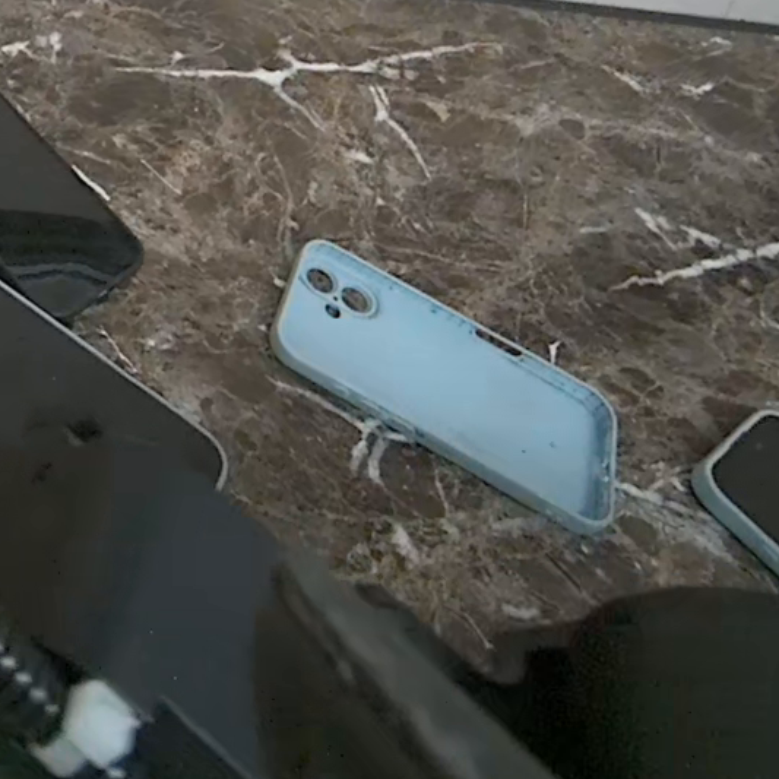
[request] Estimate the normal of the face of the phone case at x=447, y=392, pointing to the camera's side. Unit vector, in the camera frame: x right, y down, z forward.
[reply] (0.48, -0.50, -0.72)
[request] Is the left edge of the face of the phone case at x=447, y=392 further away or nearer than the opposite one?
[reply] Nearer
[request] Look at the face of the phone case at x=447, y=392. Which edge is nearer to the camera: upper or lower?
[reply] Lower
